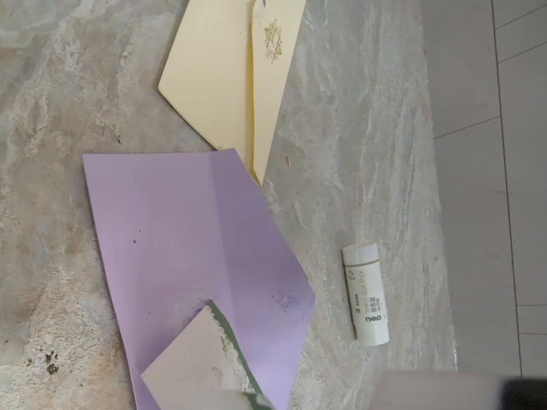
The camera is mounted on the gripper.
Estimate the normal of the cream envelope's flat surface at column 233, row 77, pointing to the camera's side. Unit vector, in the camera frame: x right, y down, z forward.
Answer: x=0.83, y=-0.20, z=-0.53
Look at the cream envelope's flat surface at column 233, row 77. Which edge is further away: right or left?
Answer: The right edge
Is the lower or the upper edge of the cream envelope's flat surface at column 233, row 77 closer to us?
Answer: The lower edge
